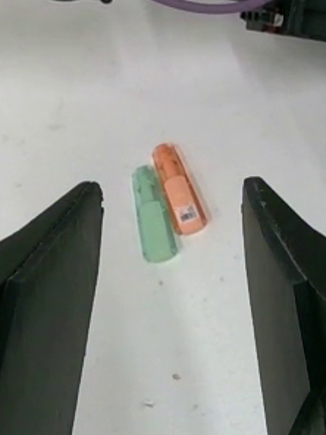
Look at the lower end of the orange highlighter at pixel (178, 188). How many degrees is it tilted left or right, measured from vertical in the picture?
right by 22 degrees
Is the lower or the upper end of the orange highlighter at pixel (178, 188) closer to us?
lower
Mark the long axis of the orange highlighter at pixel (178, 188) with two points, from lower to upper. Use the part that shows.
(195, 232) and (160, 144)
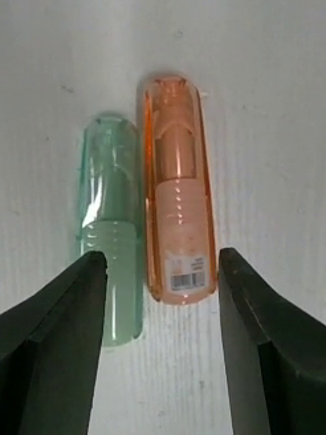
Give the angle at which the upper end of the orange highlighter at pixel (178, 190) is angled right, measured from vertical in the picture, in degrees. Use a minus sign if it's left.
-4
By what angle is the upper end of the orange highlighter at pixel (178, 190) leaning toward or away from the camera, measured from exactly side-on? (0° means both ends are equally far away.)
toward by 7 degrees
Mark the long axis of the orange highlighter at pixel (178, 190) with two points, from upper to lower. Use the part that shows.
(170, 76) and (187, 304)
